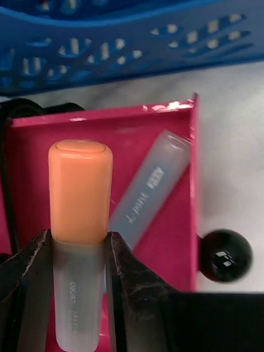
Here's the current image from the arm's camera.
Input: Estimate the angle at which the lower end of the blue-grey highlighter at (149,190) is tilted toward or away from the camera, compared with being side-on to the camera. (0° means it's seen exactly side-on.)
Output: 15 deg away.
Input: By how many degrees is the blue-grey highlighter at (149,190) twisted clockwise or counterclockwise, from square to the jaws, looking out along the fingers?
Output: 28 deg clockwise.
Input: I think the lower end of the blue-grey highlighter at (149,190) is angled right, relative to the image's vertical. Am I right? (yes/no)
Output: No.
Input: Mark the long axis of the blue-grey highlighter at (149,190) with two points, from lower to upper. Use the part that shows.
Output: (119,242) and (181,137)
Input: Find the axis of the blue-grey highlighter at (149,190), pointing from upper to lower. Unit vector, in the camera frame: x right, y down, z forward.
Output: x=-0.47, y=0.85, z=0.24
